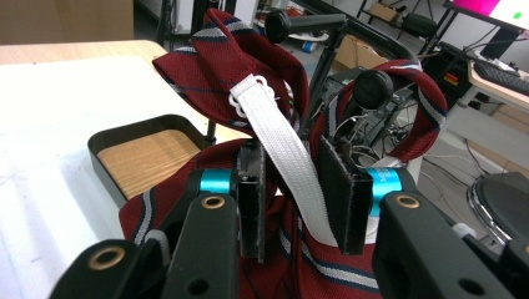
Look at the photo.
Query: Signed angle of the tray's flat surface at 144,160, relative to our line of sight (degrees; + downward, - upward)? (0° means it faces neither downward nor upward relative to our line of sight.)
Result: -42
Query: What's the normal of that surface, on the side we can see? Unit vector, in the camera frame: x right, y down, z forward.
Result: (0.26, -0.70, -0.67)
